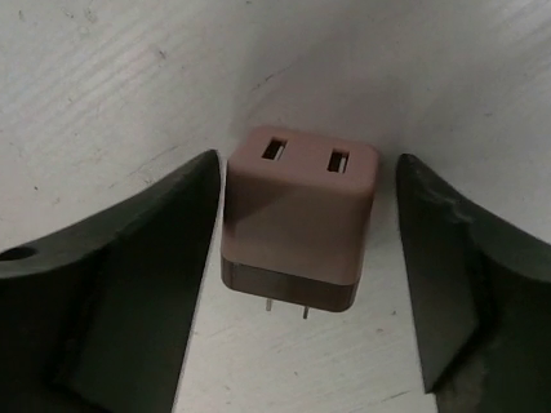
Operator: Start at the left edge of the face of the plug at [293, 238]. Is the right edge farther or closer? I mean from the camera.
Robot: closer
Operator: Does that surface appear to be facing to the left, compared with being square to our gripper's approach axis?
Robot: yes
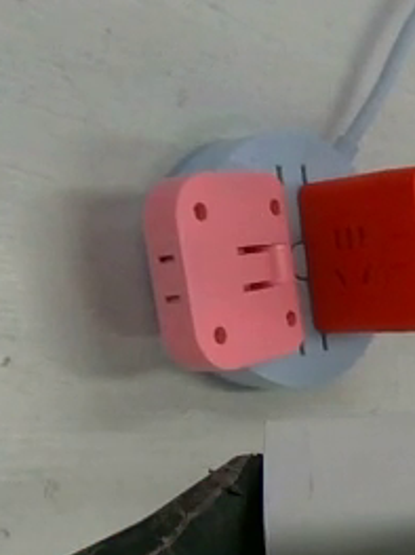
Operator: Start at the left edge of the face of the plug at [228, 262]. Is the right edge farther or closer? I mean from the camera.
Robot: farther
